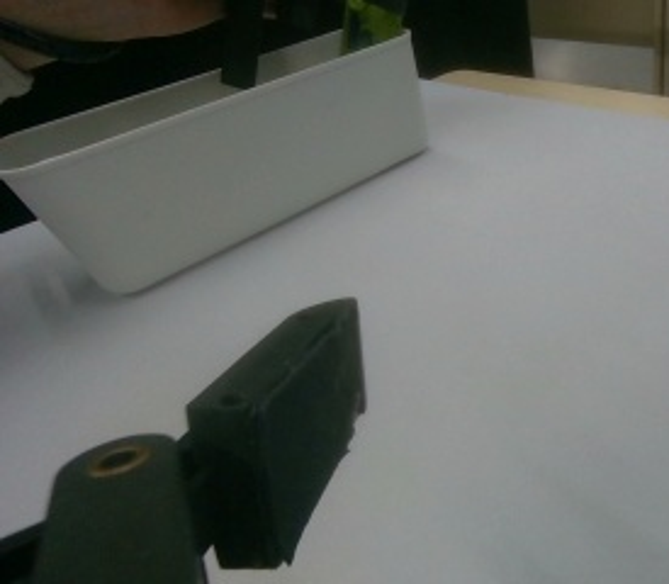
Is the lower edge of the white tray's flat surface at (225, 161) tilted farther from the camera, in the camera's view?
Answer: Yep
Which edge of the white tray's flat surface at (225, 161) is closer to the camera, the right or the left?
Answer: Left
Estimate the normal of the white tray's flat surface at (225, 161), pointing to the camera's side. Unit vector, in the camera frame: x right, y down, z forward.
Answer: x=0.43, y=0.41, z=-0.81
